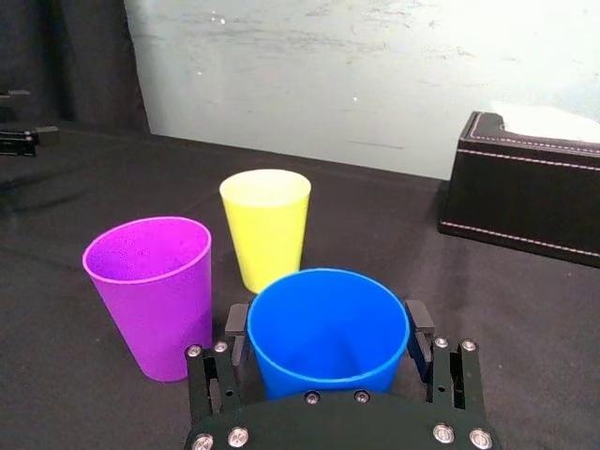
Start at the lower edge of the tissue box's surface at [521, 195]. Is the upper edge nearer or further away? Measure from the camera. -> nearer
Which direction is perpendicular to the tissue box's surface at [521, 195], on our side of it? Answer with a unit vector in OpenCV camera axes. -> (-0.46, 0.45, -0.76)
